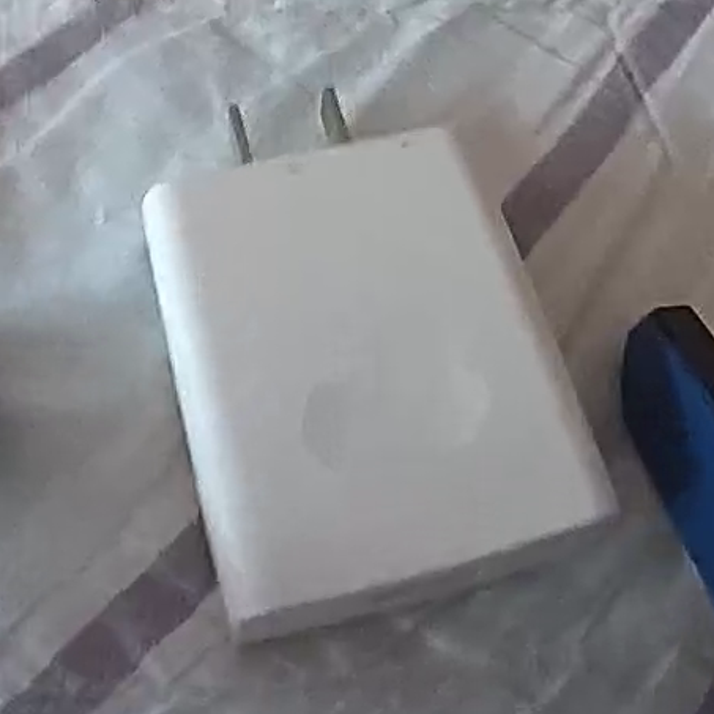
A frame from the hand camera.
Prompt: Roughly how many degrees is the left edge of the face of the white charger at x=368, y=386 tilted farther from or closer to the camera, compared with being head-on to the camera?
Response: 5° closer

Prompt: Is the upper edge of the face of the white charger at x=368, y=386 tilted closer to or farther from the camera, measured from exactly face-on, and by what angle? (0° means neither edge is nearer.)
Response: 21° farther

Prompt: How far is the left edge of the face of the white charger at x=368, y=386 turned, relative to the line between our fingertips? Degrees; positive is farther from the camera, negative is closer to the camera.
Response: 1

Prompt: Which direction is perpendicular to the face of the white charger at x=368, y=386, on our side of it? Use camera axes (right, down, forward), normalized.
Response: [0.07, -0.38, -0.92]

